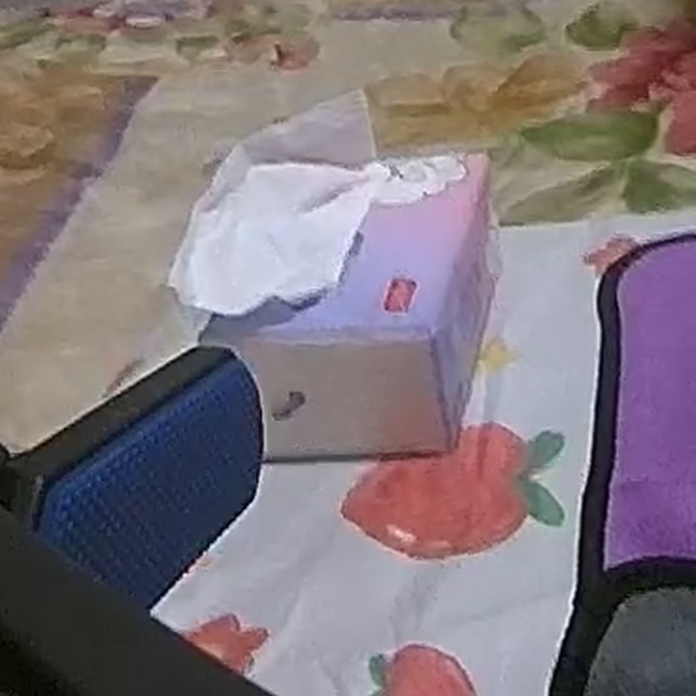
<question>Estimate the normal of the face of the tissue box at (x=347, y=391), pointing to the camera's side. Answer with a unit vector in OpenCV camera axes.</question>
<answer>(-0.21, 0.48, -0.85)</answer>
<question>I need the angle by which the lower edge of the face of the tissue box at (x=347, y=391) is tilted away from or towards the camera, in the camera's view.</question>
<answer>away by 31°</answer>
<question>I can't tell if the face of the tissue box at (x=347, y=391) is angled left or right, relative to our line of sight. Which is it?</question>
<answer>left</answer>
